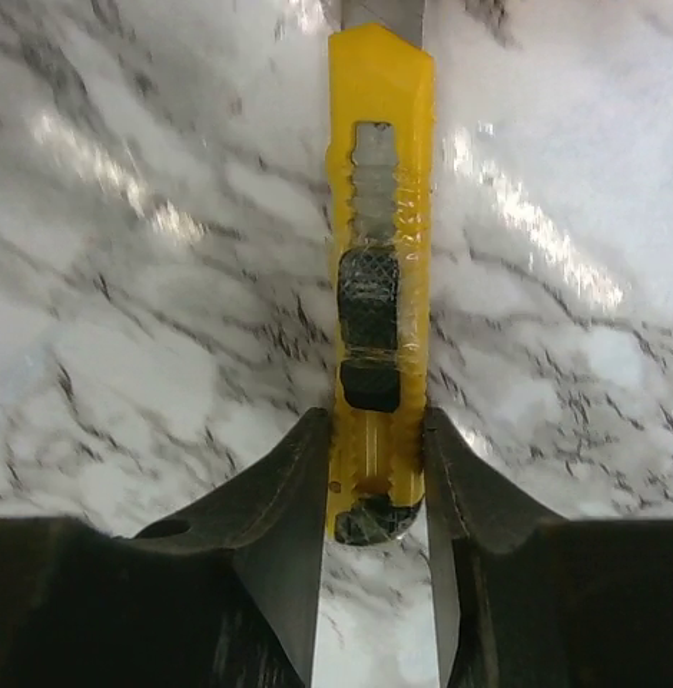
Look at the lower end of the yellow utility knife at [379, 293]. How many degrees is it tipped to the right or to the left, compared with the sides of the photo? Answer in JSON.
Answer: {"direction": "left", "degrees": 1}
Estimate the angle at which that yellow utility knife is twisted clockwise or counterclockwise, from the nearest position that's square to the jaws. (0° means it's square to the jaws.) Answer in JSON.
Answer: {"direction": "CW", "degrees": 2}
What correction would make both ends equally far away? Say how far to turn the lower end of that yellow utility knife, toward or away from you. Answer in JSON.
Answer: {"turn": "toward", "degrees": 15}
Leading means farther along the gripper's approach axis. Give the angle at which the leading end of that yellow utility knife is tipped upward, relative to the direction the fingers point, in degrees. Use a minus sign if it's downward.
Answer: 58
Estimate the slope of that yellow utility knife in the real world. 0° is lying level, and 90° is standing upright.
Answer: 6°
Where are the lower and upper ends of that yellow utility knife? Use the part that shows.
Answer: [377, 543] and [382, 23]
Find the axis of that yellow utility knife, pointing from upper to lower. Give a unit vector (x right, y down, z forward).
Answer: [0.01, 0.95, 0.30]
